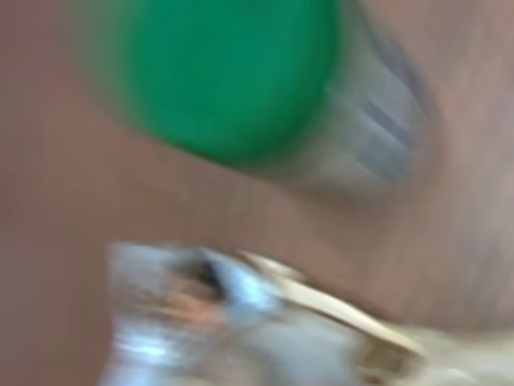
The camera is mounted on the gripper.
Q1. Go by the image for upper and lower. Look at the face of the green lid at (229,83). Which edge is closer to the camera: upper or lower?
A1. the lower edge

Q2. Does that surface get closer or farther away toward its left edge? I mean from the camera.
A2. farther away

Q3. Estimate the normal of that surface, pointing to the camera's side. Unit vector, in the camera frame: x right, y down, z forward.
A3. [-0.53, -0.18, -0.83]

